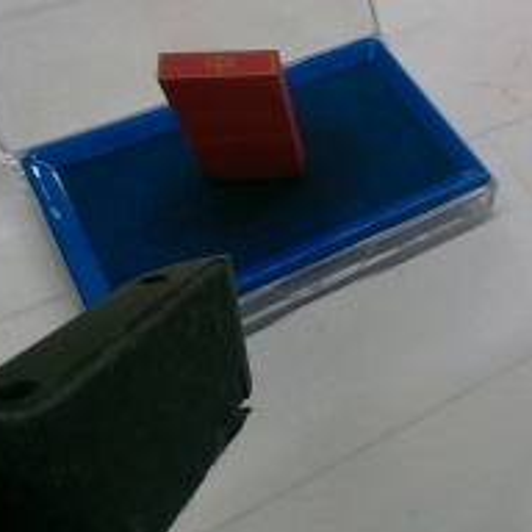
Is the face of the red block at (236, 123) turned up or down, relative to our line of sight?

Down

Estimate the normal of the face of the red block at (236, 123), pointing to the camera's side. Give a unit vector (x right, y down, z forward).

[-0.02, 0.83, -0.56]

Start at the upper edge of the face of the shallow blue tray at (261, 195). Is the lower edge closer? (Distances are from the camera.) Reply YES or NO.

YES

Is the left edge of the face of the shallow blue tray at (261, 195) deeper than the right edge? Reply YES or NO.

YES

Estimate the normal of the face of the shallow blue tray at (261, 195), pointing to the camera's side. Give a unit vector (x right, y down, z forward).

[-0.22, -0.55, -0.81]

